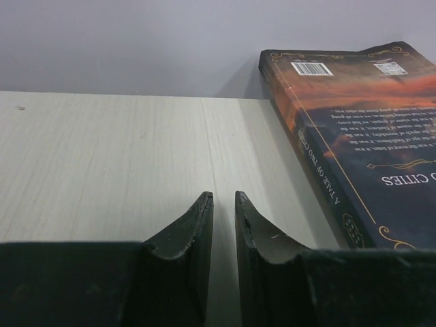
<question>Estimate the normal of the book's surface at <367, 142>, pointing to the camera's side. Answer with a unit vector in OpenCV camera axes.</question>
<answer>(0.01, -0.67, -0.74)</answer>
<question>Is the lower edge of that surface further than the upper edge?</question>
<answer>No.</answer>
